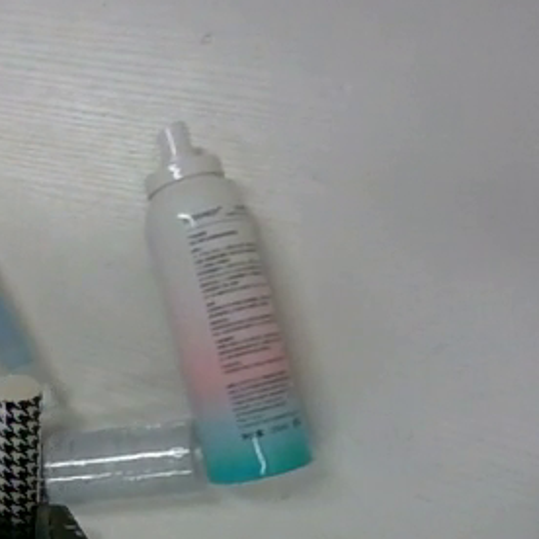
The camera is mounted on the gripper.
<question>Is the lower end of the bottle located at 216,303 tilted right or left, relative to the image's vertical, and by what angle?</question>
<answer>right by 14 deg</answer>
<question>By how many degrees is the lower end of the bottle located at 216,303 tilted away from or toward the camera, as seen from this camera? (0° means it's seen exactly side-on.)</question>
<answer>toward the camera by 8 deg</answer>
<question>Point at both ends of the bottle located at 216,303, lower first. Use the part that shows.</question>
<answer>261,477 and 170,125</answer>
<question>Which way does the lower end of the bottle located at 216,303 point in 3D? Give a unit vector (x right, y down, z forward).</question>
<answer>x=0.26, y=0.95, z=-0.15</answer>
